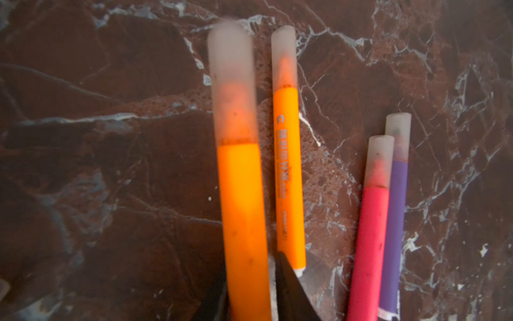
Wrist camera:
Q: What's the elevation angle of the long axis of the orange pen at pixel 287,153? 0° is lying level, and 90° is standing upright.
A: 0 deg
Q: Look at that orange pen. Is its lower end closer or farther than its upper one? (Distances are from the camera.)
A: closer
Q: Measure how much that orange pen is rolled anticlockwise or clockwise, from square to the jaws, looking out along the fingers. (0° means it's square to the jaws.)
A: anticlockwise by 2 deg
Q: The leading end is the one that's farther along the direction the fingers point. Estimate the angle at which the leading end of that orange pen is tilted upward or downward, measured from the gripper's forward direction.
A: up by 59 deg
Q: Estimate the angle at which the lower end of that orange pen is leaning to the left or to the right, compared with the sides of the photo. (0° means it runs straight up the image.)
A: right by 3 deg
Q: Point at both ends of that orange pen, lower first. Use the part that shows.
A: 293,276 and 281,26
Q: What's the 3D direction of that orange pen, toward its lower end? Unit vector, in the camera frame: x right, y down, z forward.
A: x=0.04, y=1.00, z=-0.08
